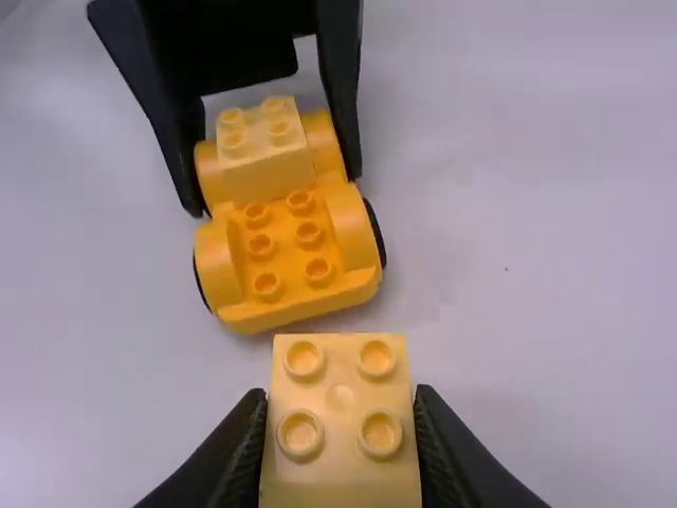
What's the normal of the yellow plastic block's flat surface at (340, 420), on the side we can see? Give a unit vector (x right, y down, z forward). [-0.03, -0.59, -0.81]
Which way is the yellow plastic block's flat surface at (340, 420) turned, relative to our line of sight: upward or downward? Up
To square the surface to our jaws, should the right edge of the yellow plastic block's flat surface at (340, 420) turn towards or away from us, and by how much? Turn it away from us by 1°
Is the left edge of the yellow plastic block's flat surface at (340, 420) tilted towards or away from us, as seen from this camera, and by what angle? Away by 2°
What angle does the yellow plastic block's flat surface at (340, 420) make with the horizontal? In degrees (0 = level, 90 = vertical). 6°
